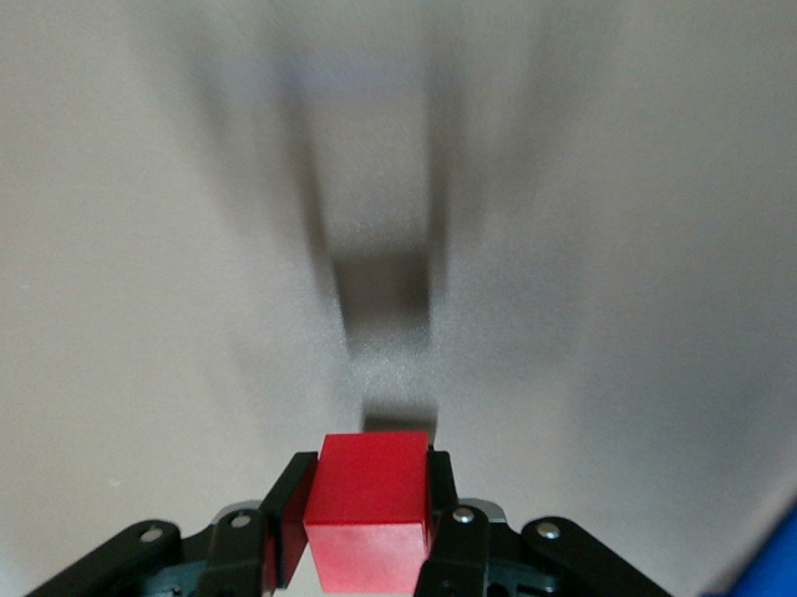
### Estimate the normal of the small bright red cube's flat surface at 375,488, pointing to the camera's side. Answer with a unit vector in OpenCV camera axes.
(-0.03, -0.90, -0.43)

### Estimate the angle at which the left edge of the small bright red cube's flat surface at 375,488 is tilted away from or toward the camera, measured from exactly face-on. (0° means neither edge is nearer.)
Away by 5°

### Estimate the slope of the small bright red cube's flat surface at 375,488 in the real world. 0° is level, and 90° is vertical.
83°

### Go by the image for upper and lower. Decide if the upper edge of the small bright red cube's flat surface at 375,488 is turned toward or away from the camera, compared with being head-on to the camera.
Away

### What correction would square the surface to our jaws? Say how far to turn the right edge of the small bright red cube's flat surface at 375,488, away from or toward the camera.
Turn it away from the camera by 1°

